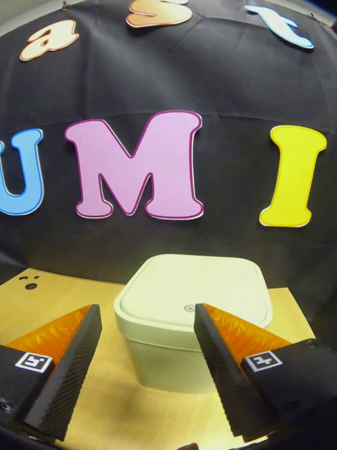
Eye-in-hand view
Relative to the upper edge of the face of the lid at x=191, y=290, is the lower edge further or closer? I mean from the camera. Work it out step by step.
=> Normal (right, down, forward): [-0.03, -0.95, -0.30]
Result: closer
